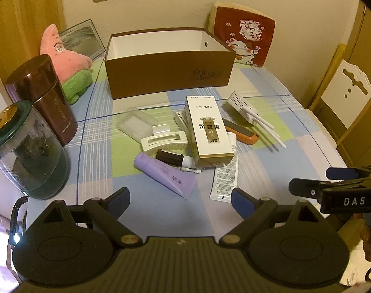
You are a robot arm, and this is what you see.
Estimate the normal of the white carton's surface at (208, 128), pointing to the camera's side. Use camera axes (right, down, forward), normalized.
[0.11, -0.53, -0.84]
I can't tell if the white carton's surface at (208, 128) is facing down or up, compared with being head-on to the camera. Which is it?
Up.
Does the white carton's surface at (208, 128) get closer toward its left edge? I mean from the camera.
Yes.
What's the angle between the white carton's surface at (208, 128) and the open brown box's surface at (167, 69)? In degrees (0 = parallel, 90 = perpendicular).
88 deg.
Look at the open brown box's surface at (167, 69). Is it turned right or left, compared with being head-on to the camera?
Right.
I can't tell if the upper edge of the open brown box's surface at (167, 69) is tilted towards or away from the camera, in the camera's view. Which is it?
Towards.
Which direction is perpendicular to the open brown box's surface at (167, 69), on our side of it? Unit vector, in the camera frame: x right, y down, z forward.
[0.28, 0.81, -0.52]
